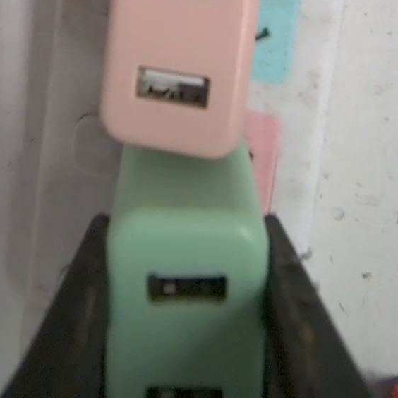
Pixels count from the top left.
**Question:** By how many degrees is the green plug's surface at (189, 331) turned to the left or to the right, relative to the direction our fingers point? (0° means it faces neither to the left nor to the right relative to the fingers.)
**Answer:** Left by 2 degrees

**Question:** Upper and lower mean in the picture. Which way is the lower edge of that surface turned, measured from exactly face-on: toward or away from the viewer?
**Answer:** Away

